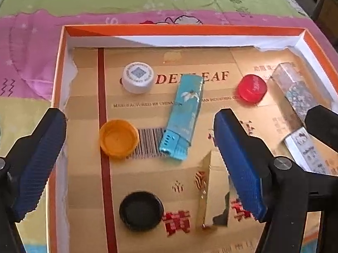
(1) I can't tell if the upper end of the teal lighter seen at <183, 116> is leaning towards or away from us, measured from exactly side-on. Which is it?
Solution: away
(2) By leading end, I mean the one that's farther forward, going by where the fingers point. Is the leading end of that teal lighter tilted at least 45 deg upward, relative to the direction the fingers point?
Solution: no
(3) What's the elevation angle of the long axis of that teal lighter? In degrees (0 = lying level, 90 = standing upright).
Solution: 2 deg
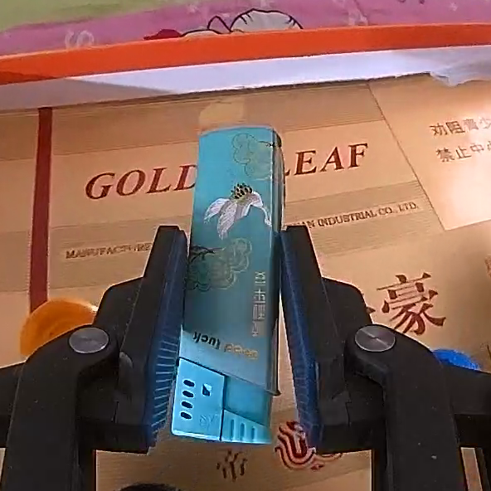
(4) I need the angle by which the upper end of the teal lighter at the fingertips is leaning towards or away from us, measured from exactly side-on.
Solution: 17 deg away
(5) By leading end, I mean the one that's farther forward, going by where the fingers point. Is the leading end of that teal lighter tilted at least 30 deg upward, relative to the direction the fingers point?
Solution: yes
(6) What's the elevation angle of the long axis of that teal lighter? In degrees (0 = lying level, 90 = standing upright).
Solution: 8 deg
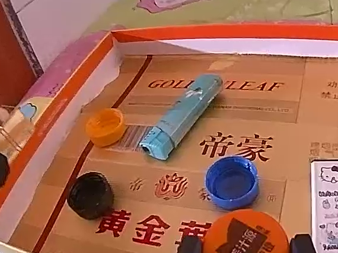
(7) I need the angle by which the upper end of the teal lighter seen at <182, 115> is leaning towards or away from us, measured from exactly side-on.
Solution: 33 deg away
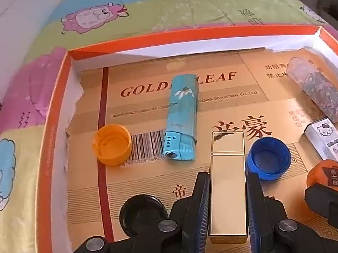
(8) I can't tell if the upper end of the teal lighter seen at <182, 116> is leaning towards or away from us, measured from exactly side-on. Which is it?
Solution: away
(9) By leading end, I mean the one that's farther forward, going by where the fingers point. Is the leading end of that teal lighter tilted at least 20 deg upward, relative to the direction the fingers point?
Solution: yes
